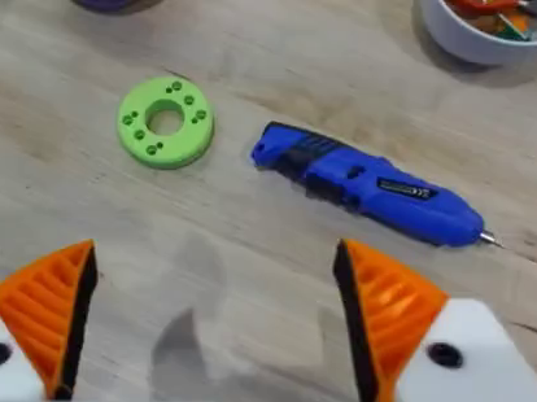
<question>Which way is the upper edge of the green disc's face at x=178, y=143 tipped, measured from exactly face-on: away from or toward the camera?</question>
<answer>Away from the camera.</answer>
